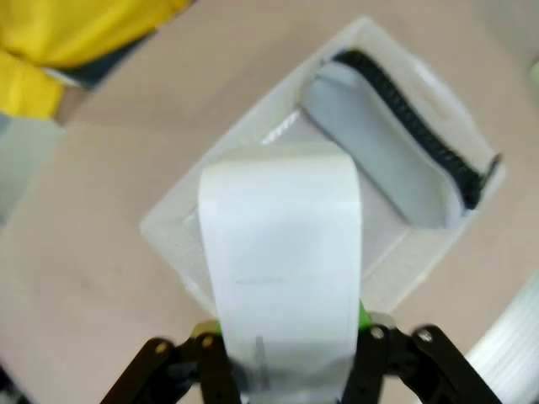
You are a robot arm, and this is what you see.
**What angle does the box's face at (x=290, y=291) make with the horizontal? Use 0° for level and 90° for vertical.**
16°

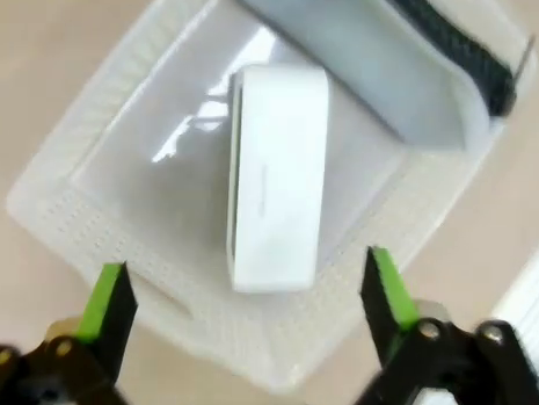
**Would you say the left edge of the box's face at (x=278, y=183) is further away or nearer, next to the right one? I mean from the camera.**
nearer

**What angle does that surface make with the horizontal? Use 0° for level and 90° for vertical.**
2°

